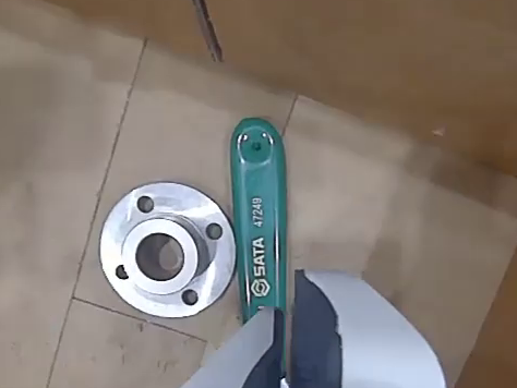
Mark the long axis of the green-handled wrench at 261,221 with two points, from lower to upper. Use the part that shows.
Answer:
264,320 and 257,118
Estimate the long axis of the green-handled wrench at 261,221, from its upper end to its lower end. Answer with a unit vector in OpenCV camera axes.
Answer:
x=0.03, y=1.00, z=0.00
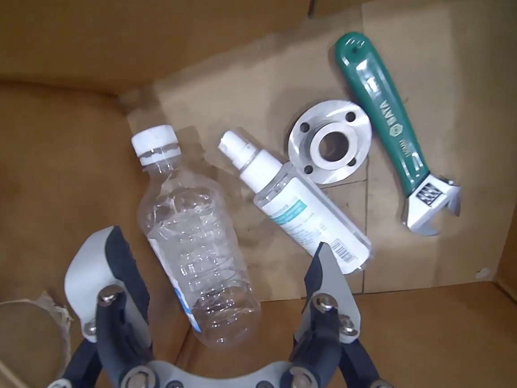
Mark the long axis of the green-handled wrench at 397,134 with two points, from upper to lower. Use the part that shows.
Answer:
343,35 and 441,233
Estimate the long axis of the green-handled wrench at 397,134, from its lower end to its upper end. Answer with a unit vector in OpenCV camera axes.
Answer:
x=-0.59, y=-0.78, z=-0.21
